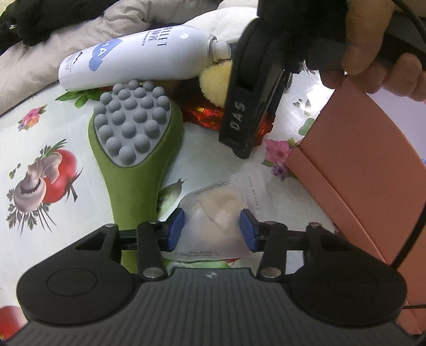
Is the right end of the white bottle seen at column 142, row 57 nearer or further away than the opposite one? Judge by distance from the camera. Nearer.
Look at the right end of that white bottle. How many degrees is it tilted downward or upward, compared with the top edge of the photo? 10° upward.
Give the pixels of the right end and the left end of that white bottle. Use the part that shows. column 230, row 49 and column 58, row 80
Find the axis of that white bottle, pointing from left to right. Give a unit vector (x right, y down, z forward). x=0.98, y=0.09, z=-0.18
